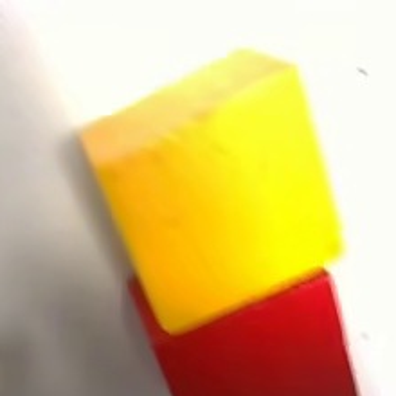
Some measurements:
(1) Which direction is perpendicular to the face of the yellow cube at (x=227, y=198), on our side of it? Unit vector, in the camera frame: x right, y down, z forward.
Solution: x=0.22, y=0.25, z=-0.94
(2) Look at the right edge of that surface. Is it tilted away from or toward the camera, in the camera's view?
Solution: away from the camera
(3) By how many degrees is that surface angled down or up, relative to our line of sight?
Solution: down by 15 degrees
